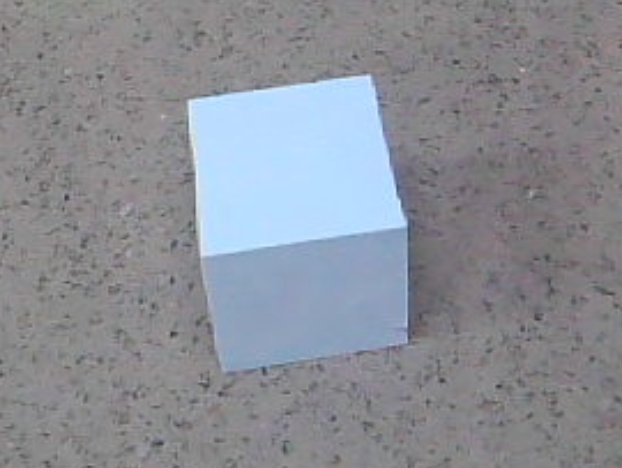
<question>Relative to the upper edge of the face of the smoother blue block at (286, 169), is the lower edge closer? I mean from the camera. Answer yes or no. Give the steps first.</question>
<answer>Normal (right, down, forward): (-0.06, -0.59, -0.81)
Result: Yes.</answer>
